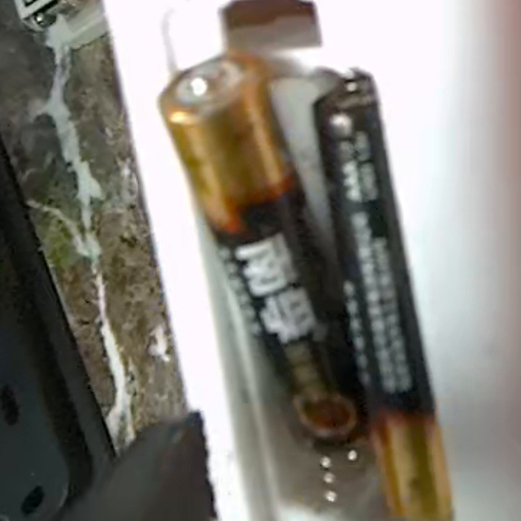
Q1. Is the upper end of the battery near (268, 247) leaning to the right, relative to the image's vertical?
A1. no

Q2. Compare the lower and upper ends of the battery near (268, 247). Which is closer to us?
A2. upper

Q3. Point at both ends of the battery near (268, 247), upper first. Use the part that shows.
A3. (198, 63) and (344, 444)

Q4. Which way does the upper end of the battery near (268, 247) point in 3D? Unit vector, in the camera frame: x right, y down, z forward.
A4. x=-0.36, y=-0.79, z=-0.50

